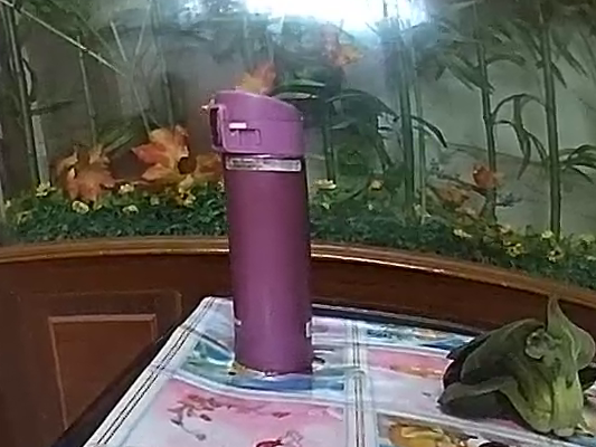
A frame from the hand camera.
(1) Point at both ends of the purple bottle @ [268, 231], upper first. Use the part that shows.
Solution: [253, 89] and [274, 376]
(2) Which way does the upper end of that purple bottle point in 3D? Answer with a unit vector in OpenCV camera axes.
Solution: (0.00, -0.99, -0.12)
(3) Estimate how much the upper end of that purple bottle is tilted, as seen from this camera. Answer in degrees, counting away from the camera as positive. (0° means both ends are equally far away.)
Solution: -8
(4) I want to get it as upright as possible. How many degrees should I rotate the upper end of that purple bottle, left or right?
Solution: Turn it right by 4 degrees.
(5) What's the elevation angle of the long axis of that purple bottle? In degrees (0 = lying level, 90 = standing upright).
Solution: 85 degrees.
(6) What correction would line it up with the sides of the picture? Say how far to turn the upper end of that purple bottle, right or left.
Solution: Turn it right by 4 degrees.
